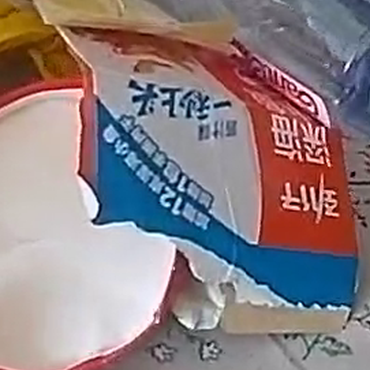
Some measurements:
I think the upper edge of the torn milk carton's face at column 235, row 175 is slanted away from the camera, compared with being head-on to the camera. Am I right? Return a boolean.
True
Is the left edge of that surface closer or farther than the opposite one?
Closer.
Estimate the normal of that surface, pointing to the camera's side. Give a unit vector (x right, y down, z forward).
x=0.60, y=-0.29, z=-0.74
